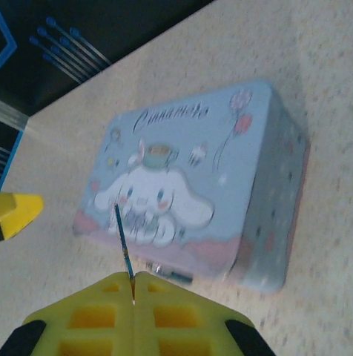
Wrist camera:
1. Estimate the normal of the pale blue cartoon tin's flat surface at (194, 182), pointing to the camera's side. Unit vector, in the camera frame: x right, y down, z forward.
(-0.61, -0.37, -0.70)
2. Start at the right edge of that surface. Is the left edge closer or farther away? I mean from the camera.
Farther away
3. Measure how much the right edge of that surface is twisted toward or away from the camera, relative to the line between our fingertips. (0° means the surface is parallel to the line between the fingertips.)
Toward by 45 deg
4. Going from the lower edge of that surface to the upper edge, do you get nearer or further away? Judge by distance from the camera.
Further away
